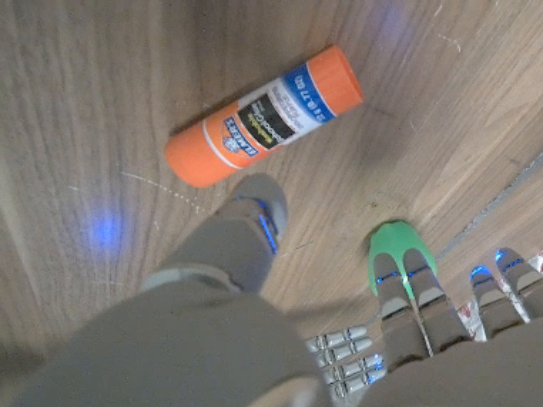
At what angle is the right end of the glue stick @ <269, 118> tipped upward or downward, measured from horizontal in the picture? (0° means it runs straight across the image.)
Up by 30°
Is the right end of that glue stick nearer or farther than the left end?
Nearer
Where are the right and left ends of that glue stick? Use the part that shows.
<351, 70> and <176, 172>
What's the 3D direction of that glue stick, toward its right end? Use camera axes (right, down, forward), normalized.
[0.75, -0.44, -0.49]
